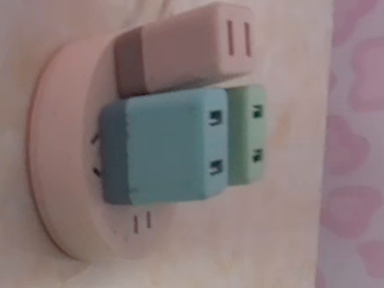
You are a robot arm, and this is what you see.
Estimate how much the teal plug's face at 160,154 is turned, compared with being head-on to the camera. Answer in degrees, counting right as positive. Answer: -25
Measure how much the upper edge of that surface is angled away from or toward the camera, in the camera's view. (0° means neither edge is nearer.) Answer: Toward the camera by 5°.
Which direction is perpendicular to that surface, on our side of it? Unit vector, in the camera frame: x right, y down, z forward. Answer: x=-0.38, y=0.07, z=-0.92
